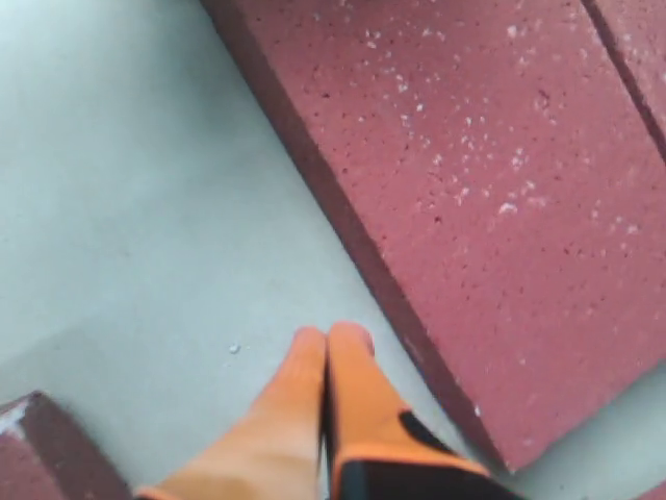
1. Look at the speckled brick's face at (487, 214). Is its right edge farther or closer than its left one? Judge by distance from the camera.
Farther
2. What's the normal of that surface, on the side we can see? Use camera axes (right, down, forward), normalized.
[0.21, 0.00, -0.98]
